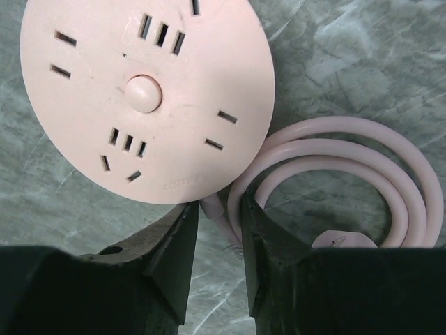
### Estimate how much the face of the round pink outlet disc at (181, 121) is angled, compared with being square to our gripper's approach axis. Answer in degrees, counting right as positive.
-6

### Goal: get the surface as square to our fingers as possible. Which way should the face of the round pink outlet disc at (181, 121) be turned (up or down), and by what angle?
turn it 24° down

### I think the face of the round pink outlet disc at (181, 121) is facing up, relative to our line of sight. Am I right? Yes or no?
no

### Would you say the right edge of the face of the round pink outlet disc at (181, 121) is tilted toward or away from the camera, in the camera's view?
toward

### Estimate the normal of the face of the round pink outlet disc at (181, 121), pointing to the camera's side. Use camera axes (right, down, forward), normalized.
x=-0.12, y=0.45, z=-0.89

